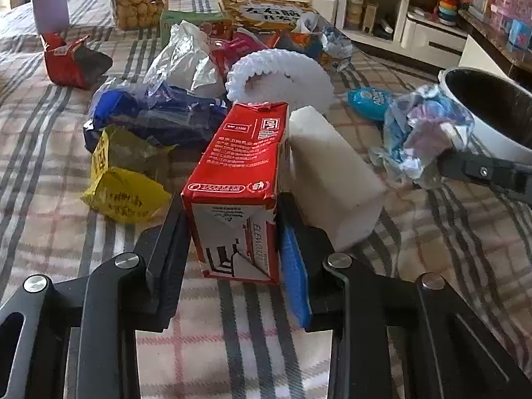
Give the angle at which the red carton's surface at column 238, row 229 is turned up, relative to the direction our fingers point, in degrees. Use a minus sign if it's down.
-9
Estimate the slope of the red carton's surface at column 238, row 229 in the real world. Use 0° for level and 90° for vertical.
75 degrees
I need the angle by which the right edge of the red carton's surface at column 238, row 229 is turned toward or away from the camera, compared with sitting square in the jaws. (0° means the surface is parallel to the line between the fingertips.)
toward by 10 degrees
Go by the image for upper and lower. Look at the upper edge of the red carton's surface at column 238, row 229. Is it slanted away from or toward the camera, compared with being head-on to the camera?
toward
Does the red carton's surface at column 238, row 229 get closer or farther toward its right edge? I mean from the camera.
closer
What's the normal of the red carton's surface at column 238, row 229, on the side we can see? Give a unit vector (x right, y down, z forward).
x=-0.08, y=0.61, z=-0.79
